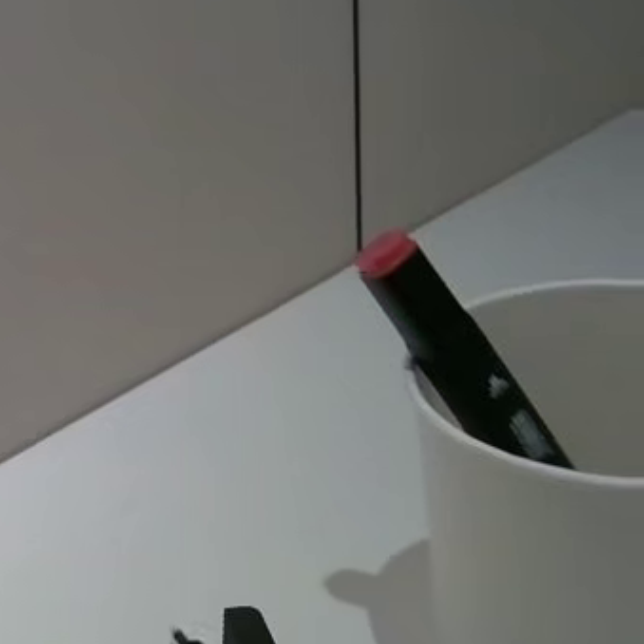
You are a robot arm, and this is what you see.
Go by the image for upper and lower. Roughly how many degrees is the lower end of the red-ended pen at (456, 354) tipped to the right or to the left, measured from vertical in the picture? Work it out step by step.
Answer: Ends: lower (546, 478); upper (373, 241)
Result: right by 36°
